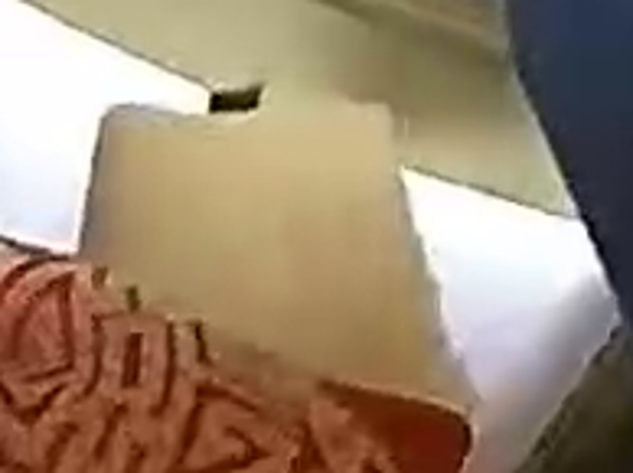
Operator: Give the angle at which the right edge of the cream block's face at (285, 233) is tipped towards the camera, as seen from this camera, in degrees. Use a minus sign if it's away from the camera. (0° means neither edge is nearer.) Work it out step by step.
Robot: Normal (right, down, forward): x=0.09, y=-0.76, z=-0.65
Result: -7
